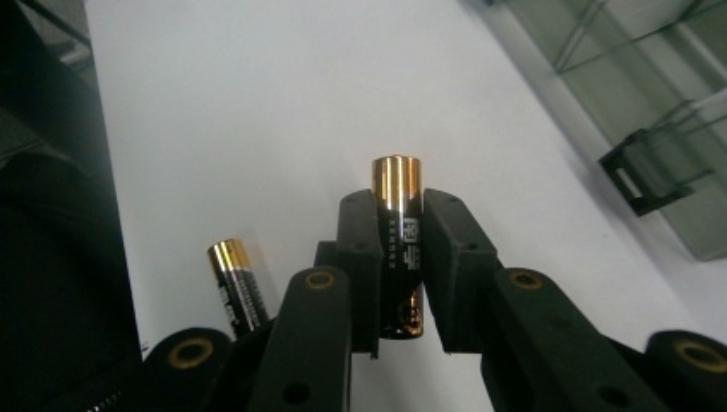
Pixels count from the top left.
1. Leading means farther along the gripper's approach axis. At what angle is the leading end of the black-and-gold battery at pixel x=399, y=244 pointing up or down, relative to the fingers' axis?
Up by 59°.
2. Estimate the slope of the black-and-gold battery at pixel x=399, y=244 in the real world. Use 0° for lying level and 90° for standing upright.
5°.
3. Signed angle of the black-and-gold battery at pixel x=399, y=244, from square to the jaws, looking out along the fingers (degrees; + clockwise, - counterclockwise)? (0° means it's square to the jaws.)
-2
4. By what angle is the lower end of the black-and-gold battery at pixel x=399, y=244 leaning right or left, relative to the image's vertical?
Right by 3°.
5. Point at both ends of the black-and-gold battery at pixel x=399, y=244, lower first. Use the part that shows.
x=404, y=339 and x=395, y=155
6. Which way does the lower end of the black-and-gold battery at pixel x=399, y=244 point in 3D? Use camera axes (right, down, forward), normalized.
[0.03, 0.98, -0.22]
